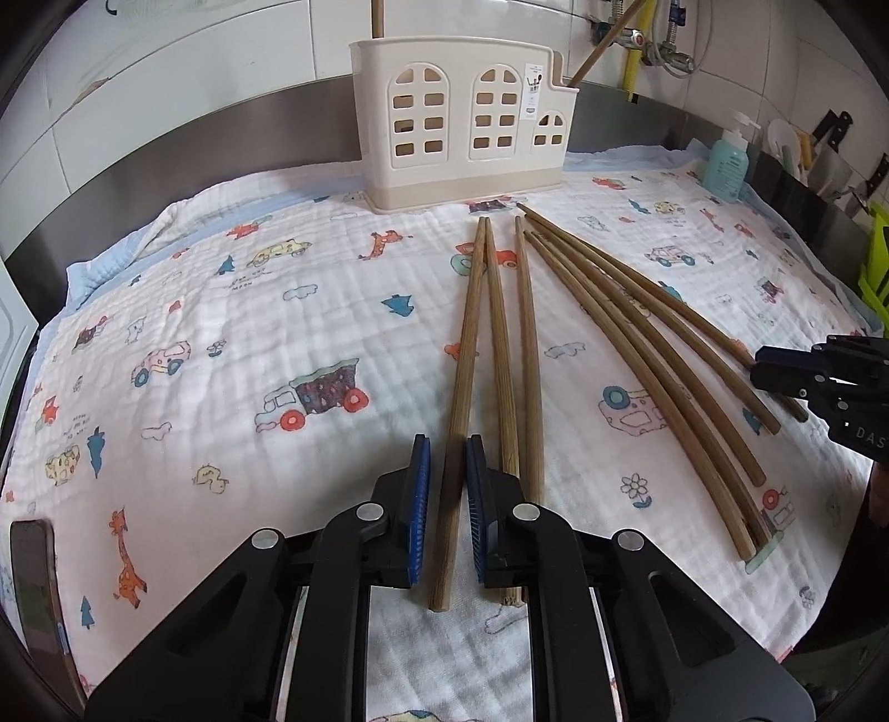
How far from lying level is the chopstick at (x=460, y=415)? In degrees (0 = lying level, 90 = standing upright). 1°
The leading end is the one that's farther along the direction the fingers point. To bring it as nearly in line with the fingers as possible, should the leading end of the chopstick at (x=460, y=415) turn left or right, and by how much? turn it 9° left
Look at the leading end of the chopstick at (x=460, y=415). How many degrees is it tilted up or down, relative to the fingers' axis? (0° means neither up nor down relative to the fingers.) 37° up
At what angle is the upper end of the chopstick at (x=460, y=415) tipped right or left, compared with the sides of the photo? 7° right
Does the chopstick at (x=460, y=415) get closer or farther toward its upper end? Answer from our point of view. farther
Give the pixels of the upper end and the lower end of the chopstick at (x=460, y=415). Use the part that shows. (x=481, y=217) and (x=435, y=611)
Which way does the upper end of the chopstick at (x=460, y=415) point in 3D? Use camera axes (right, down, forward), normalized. [0.13, -0.79, 0.60]
